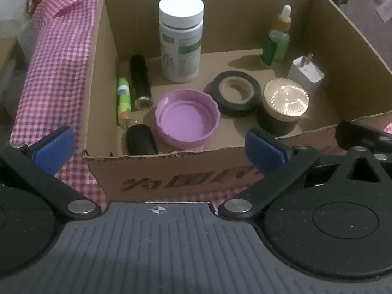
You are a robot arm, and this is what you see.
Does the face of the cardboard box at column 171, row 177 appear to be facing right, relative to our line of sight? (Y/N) Y
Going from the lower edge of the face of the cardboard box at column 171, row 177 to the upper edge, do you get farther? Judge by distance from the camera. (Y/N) N
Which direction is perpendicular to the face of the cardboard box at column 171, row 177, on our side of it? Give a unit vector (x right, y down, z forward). (0.18, 0.86, -0.47)
